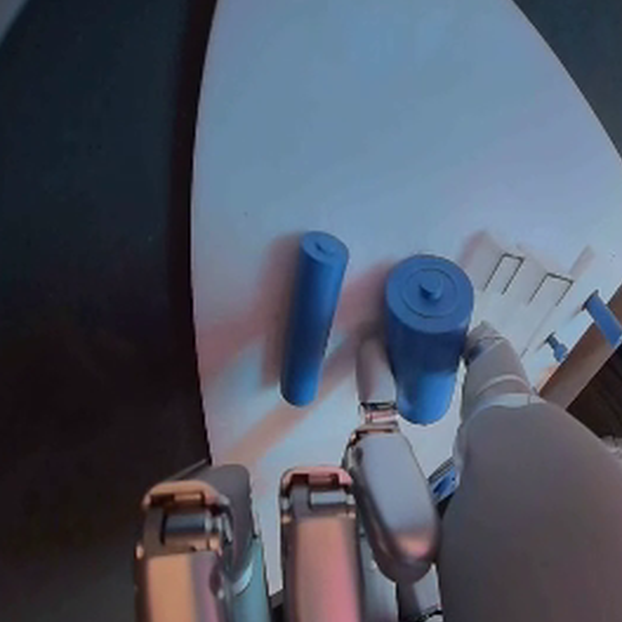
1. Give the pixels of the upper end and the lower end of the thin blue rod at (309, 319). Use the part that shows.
(329, 234) and (294, 405)
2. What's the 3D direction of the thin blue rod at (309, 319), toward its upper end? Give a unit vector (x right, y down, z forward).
[0.20, -0.78, -0.60]
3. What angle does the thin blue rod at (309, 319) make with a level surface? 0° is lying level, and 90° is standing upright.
2°.
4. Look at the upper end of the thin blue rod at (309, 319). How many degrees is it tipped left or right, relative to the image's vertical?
Right by 12°.
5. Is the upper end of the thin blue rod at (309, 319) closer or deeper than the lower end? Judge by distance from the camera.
Closer.
